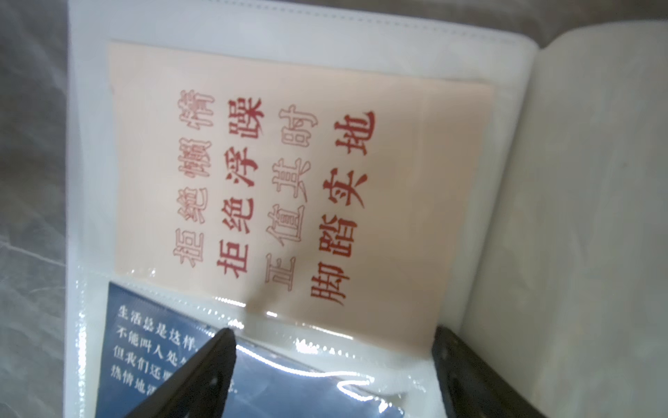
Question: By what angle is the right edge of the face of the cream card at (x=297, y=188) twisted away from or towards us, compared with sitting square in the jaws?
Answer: towards us by 8°

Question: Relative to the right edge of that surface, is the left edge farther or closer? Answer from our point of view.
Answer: farther

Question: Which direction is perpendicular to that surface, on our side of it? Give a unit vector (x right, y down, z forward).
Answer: (-0.13, 0.15, -0.98)

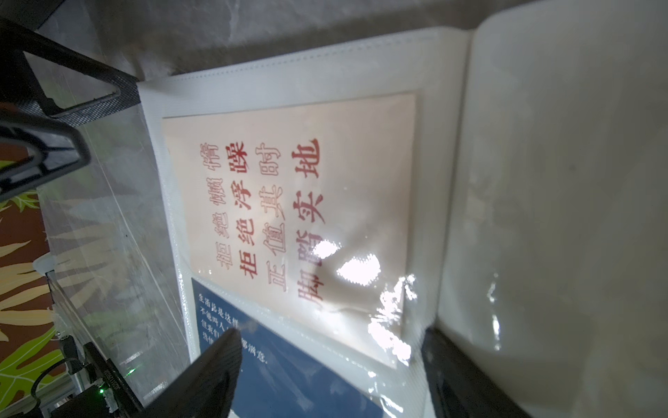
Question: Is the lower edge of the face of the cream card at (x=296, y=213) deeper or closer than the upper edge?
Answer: deeper

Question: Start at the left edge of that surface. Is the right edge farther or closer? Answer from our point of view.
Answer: closer

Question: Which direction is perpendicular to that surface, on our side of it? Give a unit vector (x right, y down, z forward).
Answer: (-0.47, 0.25, -0.85)

